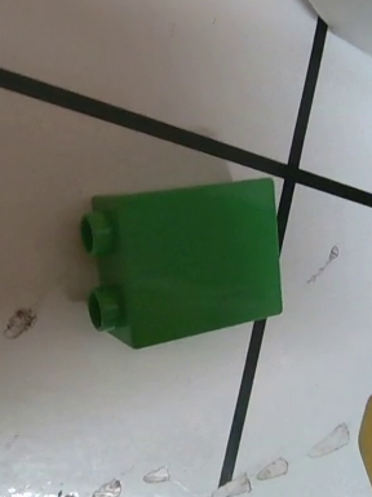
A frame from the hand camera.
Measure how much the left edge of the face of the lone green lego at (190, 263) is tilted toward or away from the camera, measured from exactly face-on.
toward the camera by 30 deg

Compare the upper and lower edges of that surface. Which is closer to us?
the upper edge

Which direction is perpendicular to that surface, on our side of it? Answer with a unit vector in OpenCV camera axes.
x=0.49, y=0.10, z=-0.86

